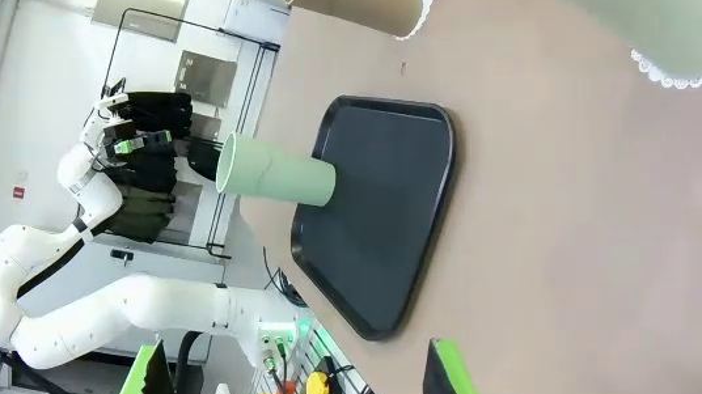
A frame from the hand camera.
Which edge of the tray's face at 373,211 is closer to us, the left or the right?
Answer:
Right.
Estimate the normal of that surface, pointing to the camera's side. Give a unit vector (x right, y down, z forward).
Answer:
[-0.86, -0.20, -0.47]
